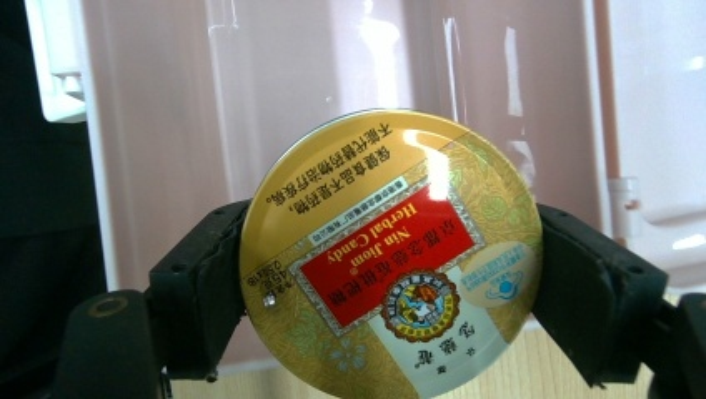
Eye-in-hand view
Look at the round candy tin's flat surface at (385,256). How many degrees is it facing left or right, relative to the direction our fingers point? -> Right by 2°
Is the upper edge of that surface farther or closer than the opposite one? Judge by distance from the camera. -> Closer
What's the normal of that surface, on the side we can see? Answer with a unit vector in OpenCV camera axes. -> [0.04, 0.11, -0.99]
